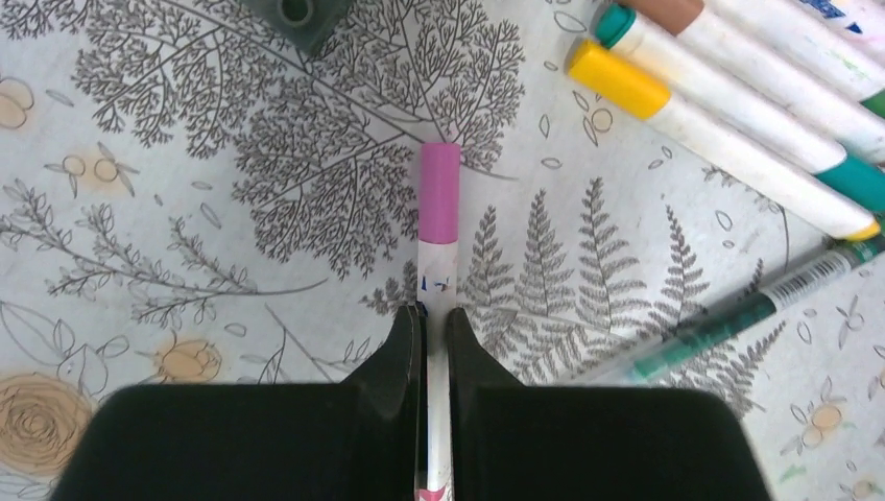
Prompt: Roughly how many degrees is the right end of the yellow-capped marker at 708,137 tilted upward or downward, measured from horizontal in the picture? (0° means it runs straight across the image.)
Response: downward by 32 degrees

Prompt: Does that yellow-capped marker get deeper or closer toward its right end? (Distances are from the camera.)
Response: deeper

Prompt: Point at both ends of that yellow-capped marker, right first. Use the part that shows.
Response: 872,238 and 574,53

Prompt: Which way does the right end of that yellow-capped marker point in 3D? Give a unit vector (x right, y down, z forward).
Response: [0.88, 0.44, 0.17]

